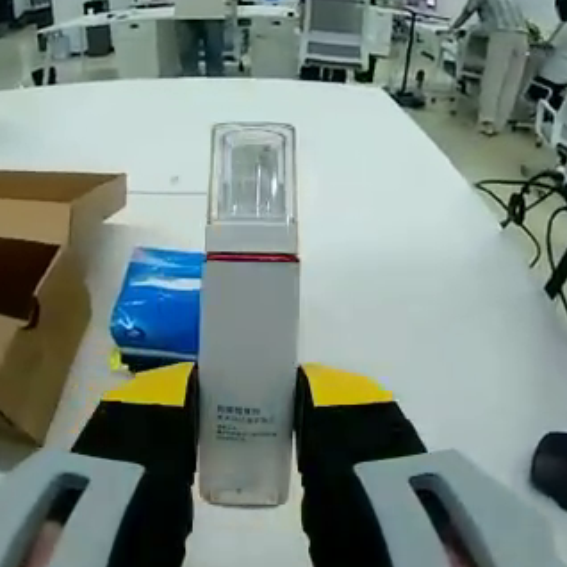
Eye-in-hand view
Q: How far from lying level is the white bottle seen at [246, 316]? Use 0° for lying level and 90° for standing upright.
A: 42°
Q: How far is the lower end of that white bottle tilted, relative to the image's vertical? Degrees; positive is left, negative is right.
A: 1
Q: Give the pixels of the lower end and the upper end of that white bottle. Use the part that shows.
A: [242, 506] and [249, 122]
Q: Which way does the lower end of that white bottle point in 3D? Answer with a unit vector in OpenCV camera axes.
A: (0.00, 1.00, -0.03)
